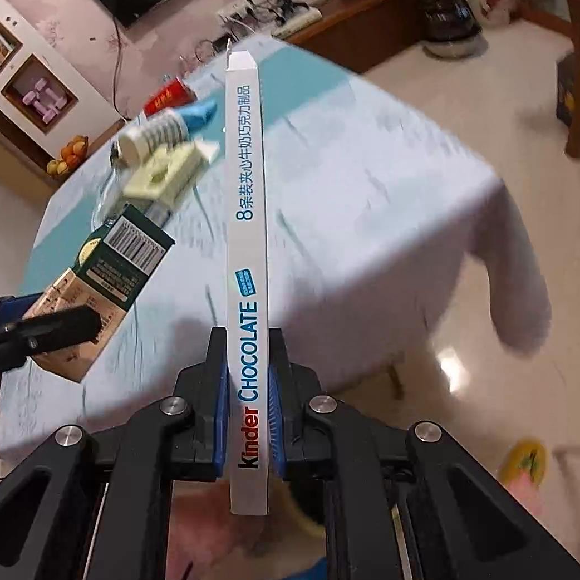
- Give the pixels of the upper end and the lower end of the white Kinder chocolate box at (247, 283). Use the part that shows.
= (244, 50) and (249, 514)
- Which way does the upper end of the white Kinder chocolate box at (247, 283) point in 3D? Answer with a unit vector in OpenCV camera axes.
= (-0.02, -1.00, 0.02)
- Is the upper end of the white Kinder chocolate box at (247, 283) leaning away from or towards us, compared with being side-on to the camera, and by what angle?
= 4° away.
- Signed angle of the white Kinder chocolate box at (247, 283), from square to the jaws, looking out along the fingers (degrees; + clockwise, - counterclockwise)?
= -1
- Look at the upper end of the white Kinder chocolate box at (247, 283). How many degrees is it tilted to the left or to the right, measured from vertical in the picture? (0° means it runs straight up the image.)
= 1° left.
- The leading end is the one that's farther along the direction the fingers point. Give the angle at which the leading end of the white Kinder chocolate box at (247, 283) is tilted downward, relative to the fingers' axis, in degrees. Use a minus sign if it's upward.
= -68
